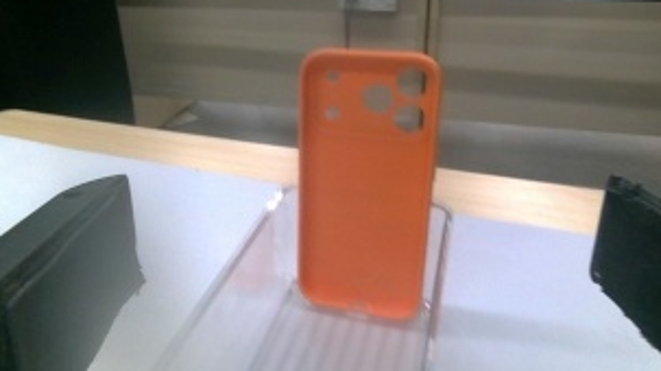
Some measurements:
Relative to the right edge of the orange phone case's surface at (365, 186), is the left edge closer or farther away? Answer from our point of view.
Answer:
Farther away
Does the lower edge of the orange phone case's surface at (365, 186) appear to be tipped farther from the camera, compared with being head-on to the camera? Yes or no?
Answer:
Yes
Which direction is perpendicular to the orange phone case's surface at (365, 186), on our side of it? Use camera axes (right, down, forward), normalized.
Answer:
x=-0.24, y=0.30, z=-0.92
